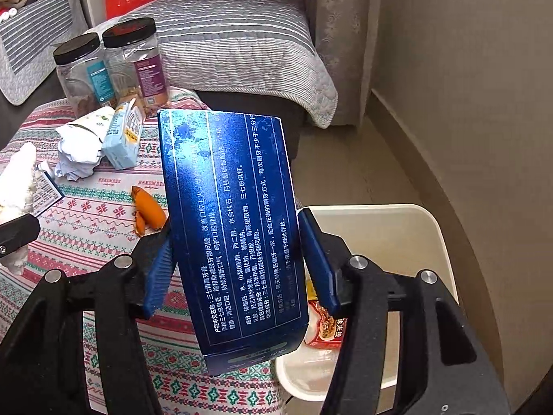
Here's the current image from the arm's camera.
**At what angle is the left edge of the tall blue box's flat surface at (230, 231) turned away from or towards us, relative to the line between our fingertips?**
towards us by 22 degrees

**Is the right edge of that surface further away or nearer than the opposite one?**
further away

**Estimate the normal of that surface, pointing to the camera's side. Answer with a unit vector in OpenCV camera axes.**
[0.49, -0.08, -0.87]

